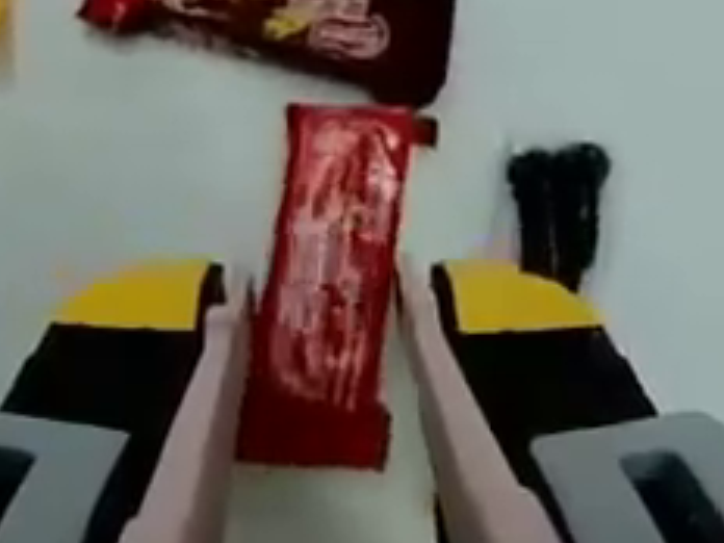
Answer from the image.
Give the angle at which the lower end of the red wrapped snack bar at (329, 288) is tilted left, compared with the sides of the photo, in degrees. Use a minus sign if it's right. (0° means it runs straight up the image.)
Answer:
10
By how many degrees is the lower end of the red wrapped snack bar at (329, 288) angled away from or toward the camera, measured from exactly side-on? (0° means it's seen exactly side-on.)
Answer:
toward by 6°
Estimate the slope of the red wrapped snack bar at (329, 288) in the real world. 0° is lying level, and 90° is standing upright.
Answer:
2°
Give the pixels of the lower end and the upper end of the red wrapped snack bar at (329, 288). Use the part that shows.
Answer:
(294, 472) and (362, 101)
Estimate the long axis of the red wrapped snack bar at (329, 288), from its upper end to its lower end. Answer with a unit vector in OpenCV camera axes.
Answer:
x=-0.15, y=0.98, z=-0.14
